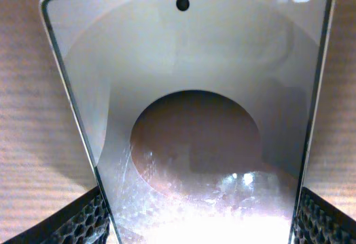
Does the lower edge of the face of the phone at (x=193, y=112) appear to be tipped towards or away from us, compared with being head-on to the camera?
away from us

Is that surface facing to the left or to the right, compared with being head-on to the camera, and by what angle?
2° to the left

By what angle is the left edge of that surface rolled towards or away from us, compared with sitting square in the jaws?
1° towards us

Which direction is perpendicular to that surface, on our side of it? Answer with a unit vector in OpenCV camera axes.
x=-0.10, y=0.38, z=-0.92

